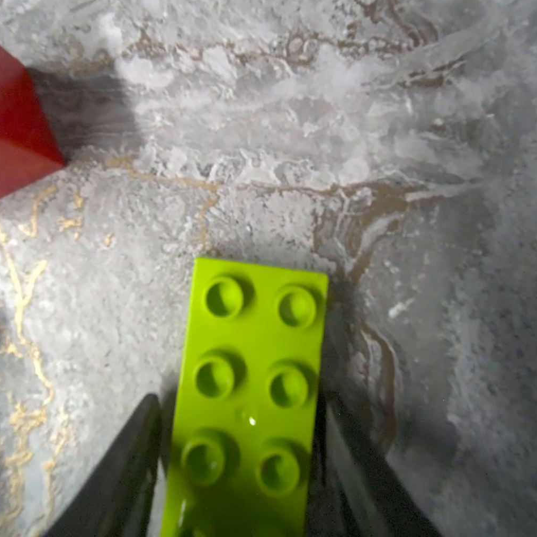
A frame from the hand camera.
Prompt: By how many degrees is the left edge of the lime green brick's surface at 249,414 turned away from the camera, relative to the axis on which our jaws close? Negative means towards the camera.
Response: -1

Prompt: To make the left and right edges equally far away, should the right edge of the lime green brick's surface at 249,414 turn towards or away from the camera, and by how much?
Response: turn it towards the camera by 2 degrees

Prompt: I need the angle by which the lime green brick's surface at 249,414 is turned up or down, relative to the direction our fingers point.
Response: up by 32 degrees

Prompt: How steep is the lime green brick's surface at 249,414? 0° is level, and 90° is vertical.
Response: 3 degrees

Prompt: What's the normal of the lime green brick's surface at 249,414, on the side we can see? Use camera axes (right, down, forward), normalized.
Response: [0.09, 0.04, -1.00]

